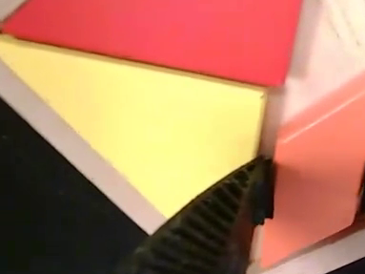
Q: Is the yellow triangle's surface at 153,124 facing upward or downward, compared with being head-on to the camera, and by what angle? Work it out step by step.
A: Normal (right, down, forward): [-0.26, 0.55, -0.79]
Result: 34 degrees downward.
